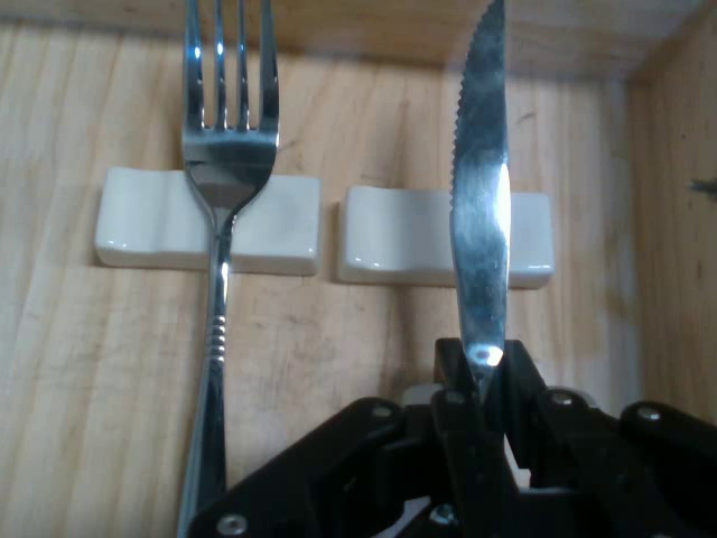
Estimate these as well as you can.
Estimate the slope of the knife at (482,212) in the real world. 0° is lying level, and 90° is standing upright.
16 degrees
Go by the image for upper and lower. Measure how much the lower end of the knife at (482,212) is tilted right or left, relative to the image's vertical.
0 degrees
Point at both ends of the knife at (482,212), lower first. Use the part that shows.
(481,411) and (484,1)
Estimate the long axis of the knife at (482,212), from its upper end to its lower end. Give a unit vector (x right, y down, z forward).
[-0.02, 1.00, -0.06]
